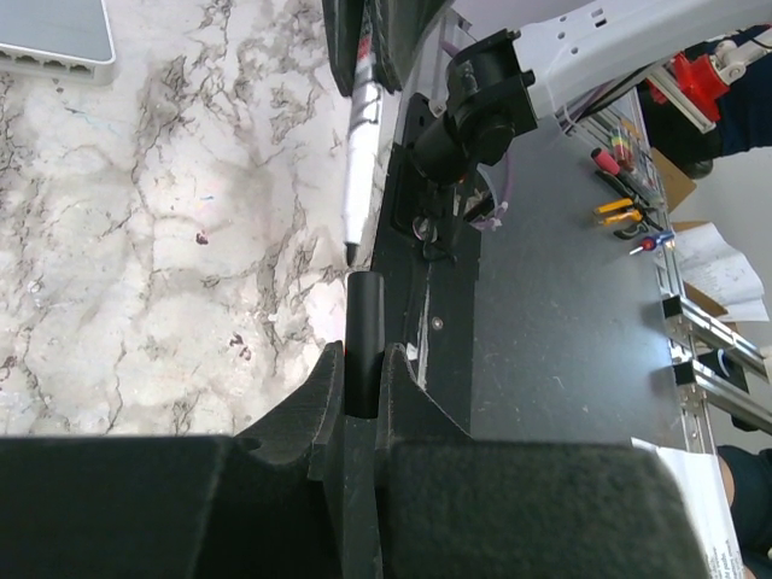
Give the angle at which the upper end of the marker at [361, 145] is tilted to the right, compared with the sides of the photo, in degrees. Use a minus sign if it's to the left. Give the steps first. Ends: upper [371, 6]; lower [352, 266]
Result: 4
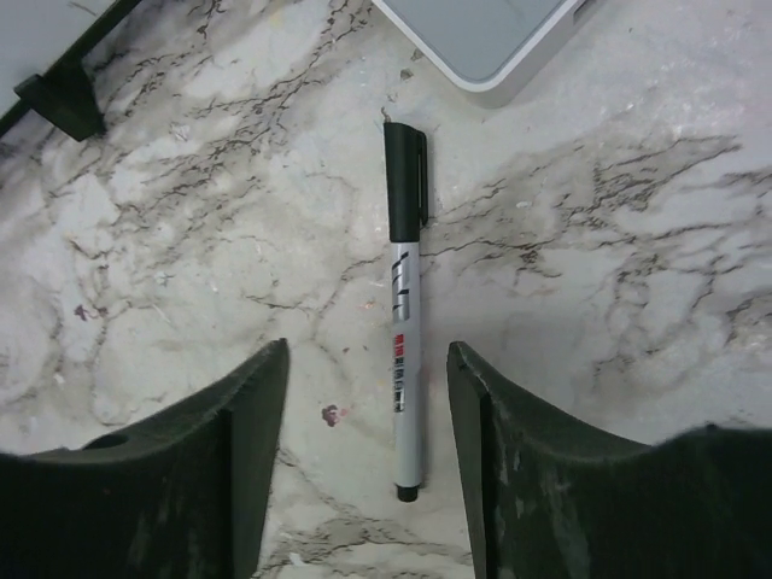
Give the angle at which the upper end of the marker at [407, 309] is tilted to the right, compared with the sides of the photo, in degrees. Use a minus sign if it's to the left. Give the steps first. Ends: upper [405, 121]; lower [408, 501]
Result: 0
